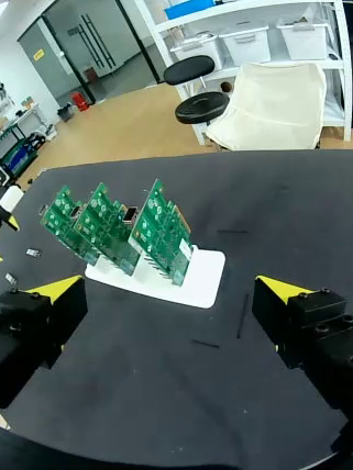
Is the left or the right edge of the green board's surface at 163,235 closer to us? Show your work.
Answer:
Normal (right, down, forward): [0.87, 0.10, -0.47]
Result: left
